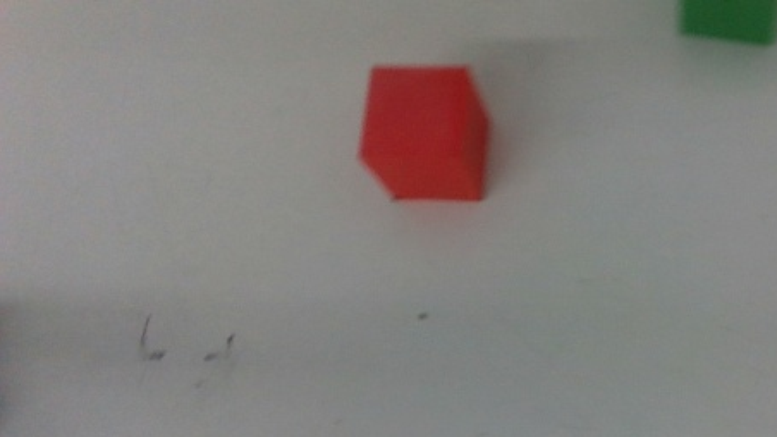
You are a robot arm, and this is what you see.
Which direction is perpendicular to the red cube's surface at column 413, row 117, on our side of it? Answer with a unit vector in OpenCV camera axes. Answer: [-0.29, -0.16, -0.94]
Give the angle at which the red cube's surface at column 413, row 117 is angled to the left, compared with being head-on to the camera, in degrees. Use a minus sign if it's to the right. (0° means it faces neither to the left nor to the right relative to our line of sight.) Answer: 16
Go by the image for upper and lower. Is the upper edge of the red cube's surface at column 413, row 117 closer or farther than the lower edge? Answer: Farther.
